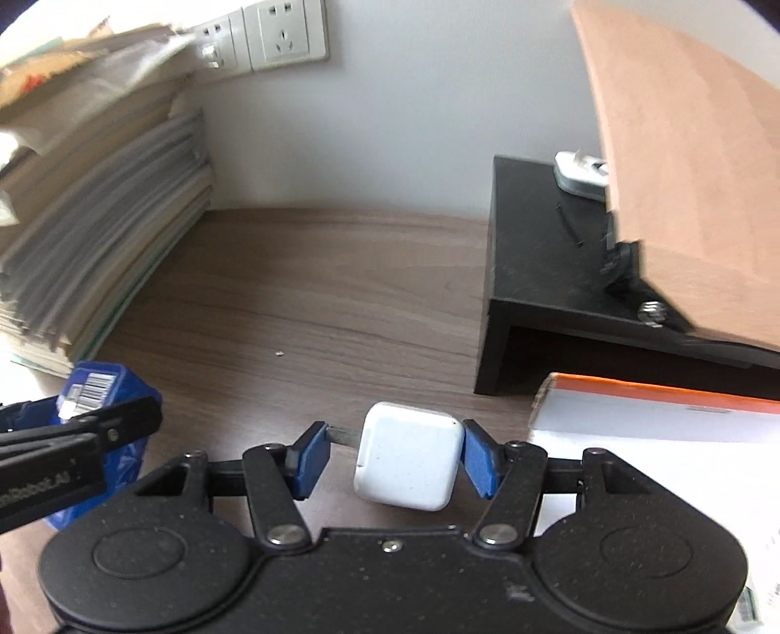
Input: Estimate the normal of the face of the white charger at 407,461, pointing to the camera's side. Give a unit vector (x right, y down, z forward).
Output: [-0.08, -0.24, -0.97]
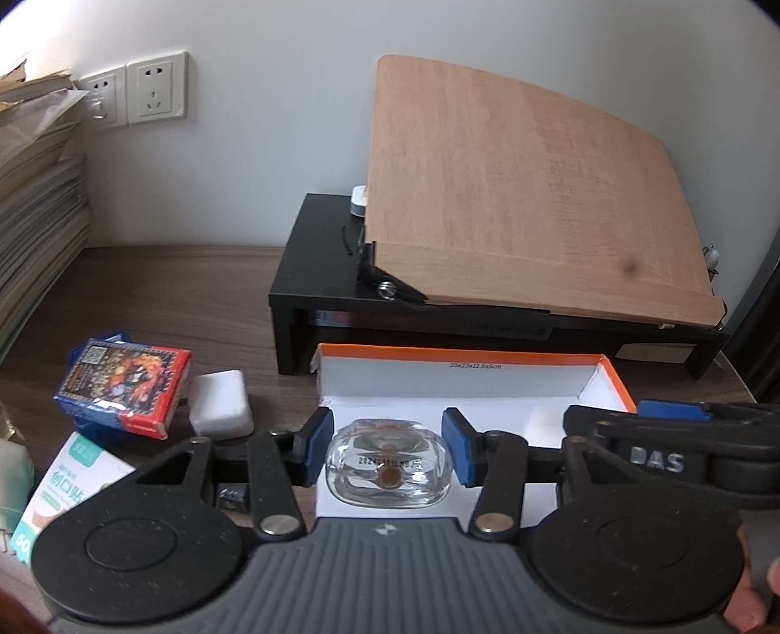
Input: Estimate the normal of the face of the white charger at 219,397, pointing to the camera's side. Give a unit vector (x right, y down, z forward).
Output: [0.13, -0.73, -0.67]
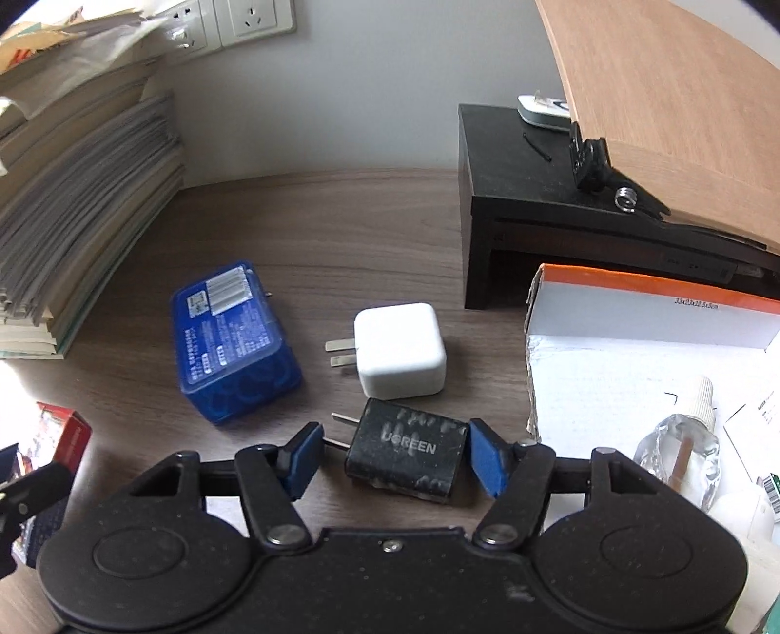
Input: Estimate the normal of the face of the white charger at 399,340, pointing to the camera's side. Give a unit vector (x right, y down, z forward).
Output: [-0.08, -0.63, -0.78]
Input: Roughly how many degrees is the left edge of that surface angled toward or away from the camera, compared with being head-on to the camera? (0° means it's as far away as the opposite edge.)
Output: Away from the camera by 4°
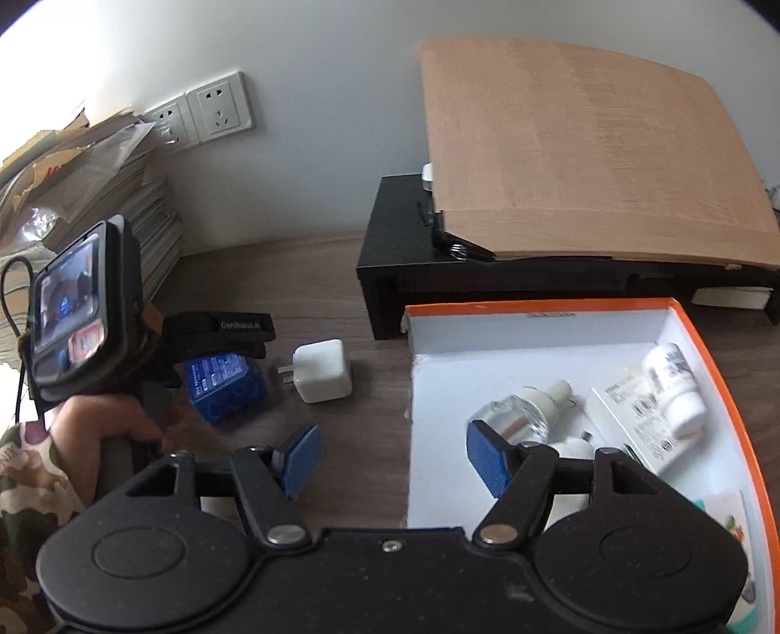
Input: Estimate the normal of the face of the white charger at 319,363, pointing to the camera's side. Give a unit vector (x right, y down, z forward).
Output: [-0.15, -0.69, -0.71]
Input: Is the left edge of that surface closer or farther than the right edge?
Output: Farther
